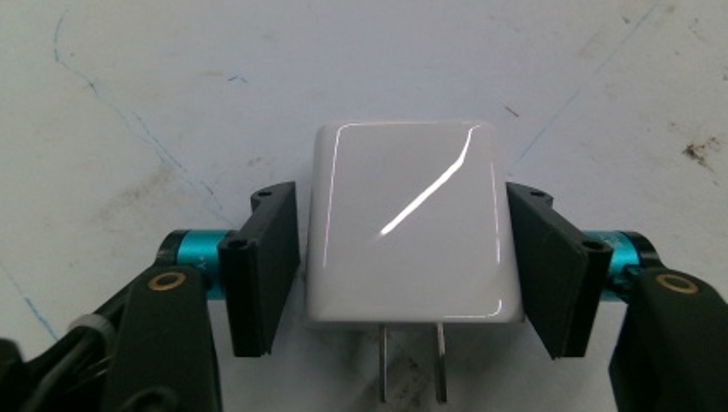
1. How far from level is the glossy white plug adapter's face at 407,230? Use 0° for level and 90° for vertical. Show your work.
Normal (right, down, forward): x=-0.01, y=-0.33, z=-0.94
Up: x=-0.02, y=-0.38, z=-0.93
Result: 3°
